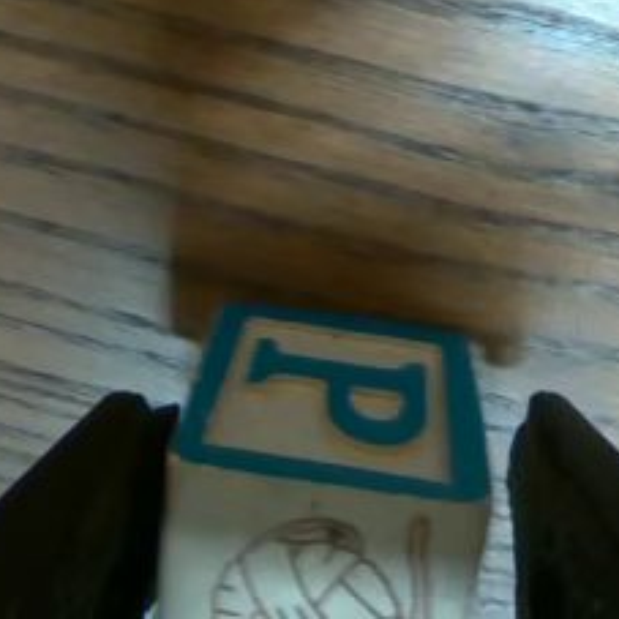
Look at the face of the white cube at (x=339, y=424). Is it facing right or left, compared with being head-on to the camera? Right.
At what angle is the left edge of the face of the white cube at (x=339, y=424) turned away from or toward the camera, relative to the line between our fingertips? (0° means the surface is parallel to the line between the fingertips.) Toward by 5°.
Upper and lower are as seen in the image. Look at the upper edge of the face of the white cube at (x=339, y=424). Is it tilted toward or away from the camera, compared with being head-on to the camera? Away.
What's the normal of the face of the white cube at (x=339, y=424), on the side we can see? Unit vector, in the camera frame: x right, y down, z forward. (0.09, -0.83, -0.55)
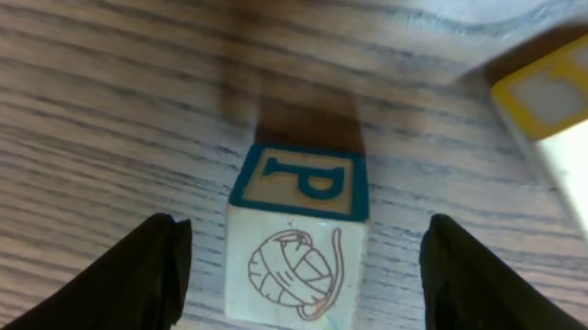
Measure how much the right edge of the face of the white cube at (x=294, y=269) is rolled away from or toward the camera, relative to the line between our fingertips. Toward by 7°.
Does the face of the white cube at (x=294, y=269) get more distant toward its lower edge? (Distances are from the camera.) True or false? True.
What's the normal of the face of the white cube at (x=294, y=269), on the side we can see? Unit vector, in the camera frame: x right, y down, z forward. (-0.12, 0.47, -0.87)
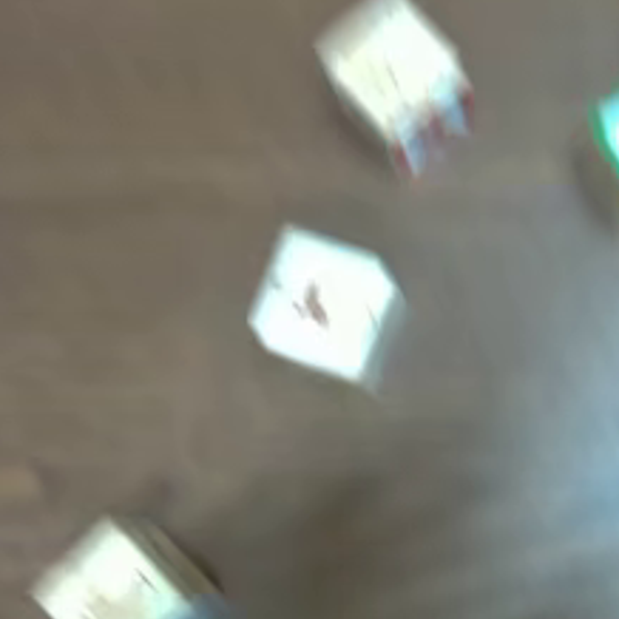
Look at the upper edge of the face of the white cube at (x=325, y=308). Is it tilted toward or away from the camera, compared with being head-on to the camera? Away.
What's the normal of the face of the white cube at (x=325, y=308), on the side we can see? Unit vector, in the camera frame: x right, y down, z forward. (-0.26, -0.20, -0.95)
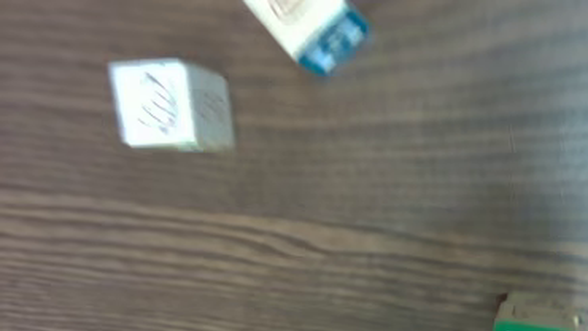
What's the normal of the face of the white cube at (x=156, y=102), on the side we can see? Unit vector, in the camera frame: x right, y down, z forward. (-0.42, -0.04, -0.91)
